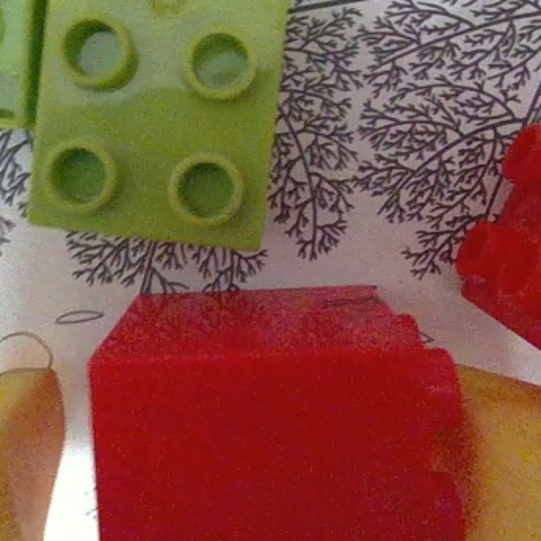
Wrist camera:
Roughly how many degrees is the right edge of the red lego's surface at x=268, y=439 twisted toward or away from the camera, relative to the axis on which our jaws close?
1° toward.

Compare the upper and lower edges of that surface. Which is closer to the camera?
Upper.

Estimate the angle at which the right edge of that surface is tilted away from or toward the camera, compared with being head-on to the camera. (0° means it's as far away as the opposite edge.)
2° away.

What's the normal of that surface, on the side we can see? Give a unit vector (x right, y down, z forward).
[0.05, 0.18, -0.98]

